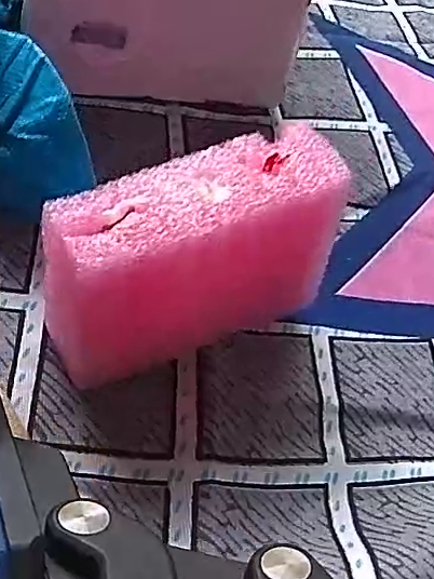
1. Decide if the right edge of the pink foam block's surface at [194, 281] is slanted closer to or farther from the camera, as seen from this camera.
Farther
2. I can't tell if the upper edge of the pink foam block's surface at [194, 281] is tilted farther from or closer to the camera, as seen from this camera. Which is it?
Closer
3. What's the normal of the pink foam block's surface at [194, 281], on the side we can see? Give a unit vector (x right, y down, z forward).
[0.46, 0.71, -0.53]
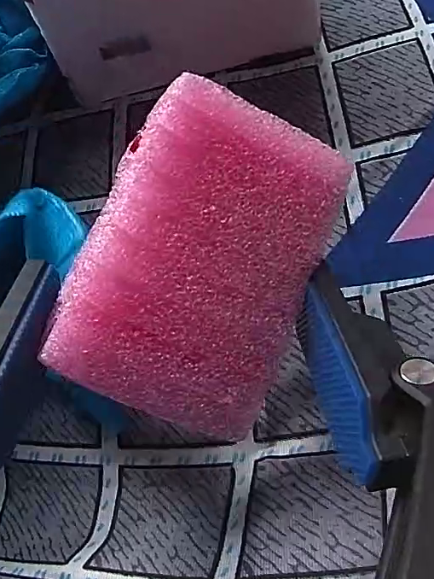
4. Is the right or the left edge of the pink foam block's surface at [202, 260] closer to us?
Left
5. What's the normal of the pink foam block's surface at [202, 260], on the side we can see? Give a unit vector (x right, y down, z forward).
[0.25, -0.03, -0.97]
